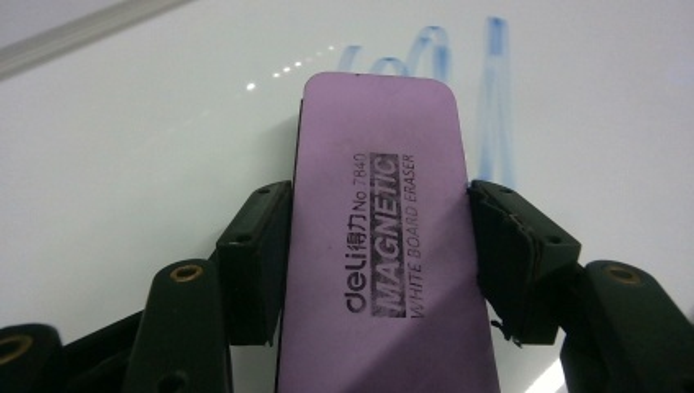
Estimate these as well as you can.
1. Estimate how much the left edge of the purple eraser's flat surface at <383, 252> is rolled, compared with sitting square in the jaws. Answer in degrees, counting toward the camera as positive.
3
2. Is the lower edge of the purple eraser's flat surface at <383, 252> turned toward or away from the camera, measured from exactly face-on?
toward
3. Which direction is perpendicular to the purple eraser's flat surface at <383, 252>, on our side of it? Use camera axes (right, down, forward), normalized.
[0.05, -0.42, -0.90]
